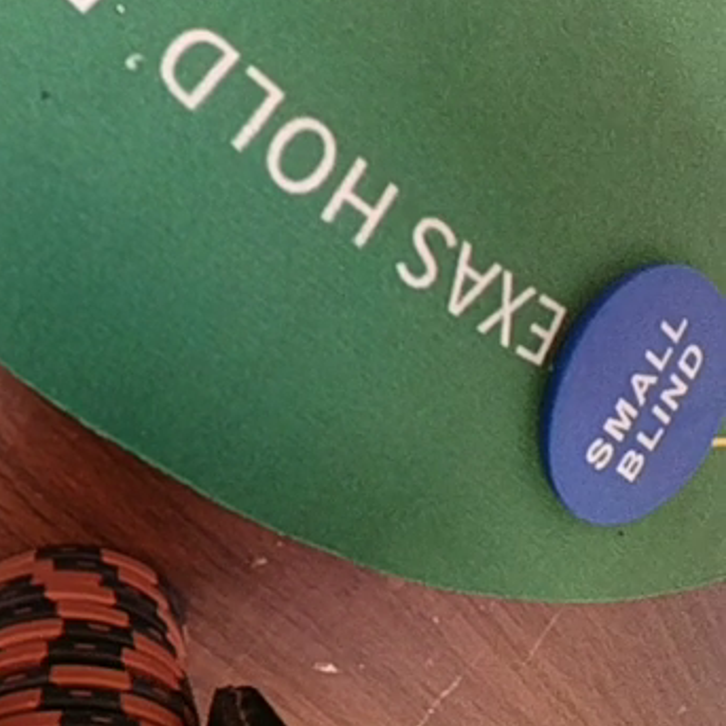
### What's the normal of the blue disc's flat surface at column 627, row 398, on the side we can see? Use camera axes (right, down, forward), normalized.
x=0.37, y=0.29, z=-0.88

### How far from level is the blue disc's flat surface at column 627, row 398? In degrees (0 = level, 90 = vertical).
2°

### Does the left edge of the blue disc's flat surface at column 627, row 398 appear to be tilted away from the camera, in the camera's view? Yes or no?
no

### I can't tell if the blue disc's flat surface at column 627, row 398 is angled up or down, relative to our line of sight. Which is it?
down

